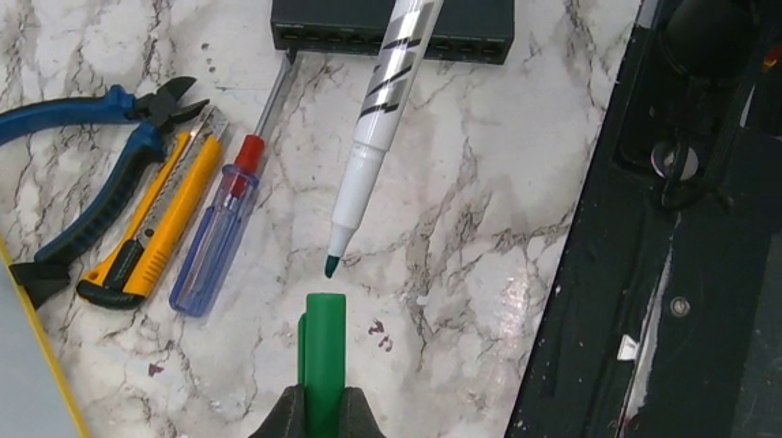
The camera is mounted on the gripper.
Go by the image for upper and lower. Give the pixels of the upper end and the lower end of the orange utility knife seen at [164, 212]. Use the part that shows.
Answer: [220, 111] and [110, 312]
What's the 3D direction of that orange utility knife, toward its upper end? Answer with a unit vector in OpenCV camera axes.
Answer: x=0.36, y=-0.83, z=0.43
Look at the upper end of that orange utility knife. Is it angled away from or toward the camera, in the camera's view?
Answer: away from the camera
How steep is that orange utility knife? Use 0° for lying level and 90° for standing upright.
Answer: 2°
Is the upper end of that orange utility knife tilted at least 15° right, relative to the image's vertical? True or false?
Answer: true
